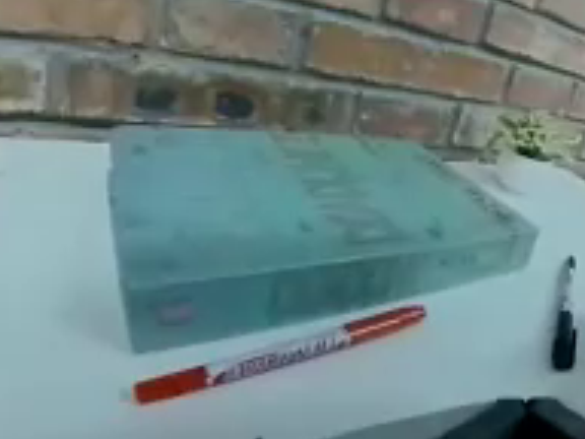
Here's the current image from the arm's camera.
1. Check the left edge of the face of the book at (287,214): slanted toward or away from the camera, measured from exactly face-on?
toward
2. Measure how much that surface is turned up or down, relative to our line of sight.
up by 61°
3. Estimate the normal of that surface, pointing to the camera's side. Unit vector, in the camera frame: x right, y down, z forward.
x=0.14, y=-0.86, z=-0.49
